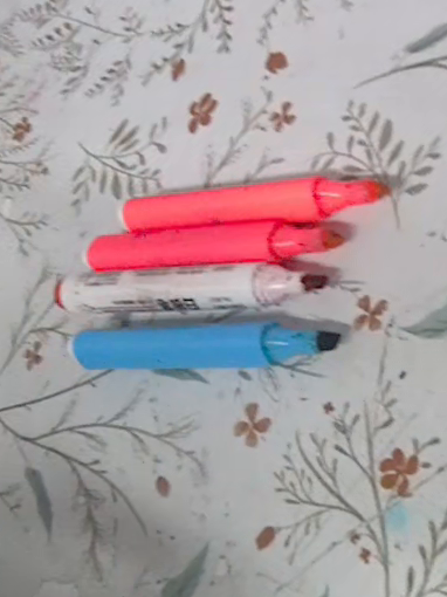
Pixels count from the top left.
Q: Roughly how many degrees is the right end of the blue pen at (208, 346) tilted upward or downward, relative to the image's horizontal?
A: 2° up.
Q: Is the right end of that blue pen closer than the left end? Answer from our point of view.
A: Yes.
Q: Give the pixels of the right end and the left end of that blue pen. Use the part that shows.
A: (340, 343) and (71, 350)
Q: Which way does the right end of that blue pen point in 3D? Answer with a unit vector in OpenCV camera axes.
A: [0.80, -0.05, -0.60]
